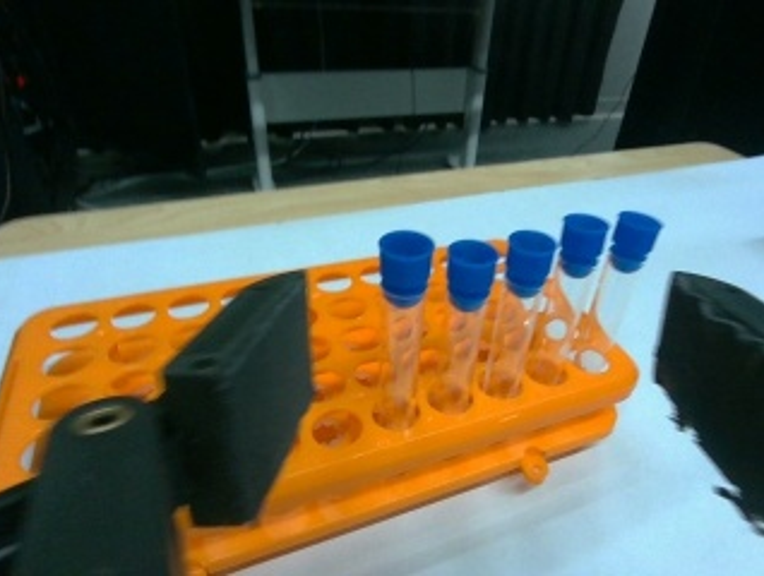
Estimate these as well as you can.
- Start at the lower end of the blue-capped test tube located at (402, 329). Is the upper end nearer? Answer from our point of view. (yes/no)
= Yes
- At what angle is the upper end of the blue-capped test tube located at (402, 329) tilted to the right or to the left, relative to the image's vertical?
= To the right by 3°
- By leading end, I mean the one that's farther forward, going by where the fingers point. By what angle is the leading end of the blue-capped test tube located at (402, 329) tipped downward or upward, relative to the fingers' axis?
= Downward by 67°
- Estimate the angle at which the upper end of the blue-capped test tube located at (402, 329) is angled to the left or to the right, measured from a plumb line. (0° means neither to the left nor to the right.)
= To the left by 1°
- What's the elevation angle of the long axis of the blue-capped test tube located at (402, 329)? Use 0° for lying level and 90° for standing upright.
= 85°
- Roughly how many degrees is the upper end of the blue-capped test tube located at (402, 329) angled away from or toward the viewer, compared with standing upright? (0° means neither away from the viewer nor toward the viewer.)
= Toward the viewer by 5°
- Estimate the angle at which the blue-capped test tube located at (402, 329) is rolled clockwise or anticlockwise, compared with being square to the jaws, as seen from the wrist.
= Clockwise by 5°
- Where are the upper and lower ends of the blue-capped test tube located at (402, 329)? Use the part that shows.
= (407, 232) and (398, 428)
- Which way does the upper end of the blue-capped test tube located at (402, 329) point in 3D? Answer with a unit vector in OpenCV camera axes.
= [0.01, -0.76, -0.65]
